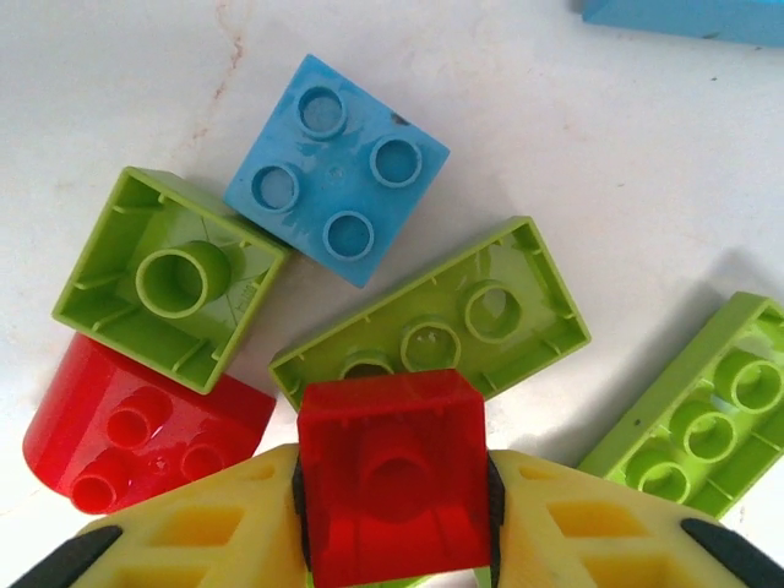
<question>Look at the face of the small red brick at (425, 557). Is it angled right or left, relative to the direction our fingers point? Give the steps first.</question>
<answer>Normal (right, down, forward): [0.10, -0.08, -0.99]
Fingers: [0.01, -0.43, 0.90]
Result: right</answer>
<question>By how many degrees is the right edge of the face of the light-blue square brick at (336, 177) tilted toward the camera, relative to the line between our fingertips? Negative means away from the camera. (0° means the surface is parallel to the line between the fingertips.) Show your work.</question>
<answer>Normal (right, down, forward): [0.06, 0.18, -0.98]
Line between the fingertips: [1.00, -0.02, -0.02]
Result: -4</answer>
